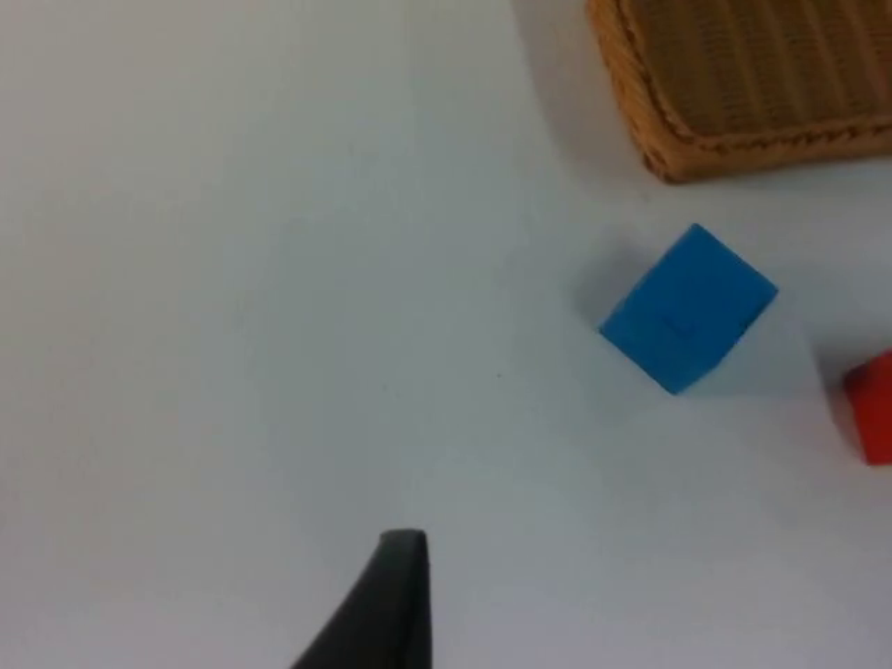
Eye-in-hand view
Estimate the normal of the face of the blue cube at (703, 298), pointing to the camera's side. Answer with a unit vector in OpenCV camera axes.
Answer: (0.08, -0.34, -0.94)
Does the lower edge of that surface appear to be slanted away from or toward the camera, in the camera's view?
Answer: Toward the camera.
